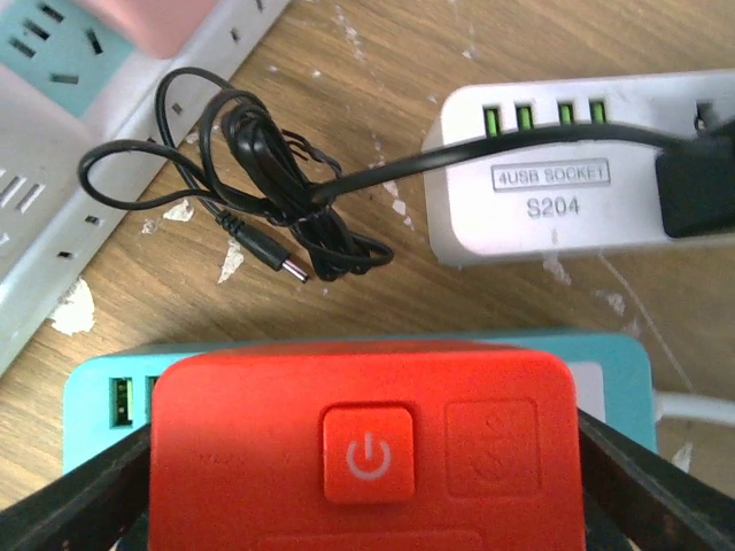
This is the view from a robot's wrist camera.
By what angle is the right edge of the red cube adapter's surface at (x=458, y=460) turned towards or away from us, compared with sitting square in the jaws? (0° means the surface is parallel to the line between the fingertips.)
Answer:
3° away
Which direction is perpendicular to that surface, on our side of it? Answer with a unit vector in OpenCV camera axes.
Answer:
x=0.04, y=-0.09, z=-0.99
